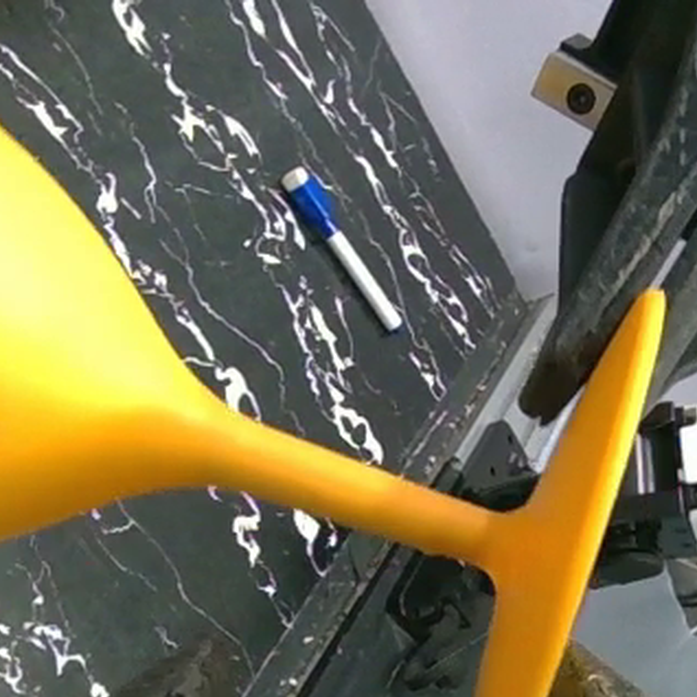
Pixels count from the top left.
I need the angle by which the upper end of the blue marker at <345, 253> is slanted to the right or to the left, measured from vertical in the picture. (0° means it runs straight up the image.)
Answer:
34 deg to the left.
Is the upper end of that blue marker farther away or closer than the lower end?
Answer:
Closer.
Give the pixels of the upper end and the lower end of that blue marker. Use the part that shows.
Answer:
<289, 171> and <397, 330>
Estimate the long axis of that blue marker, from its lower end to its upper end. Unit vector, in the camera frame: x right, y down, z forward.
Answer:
x=-0.55, y=-0.76, z=-0.35
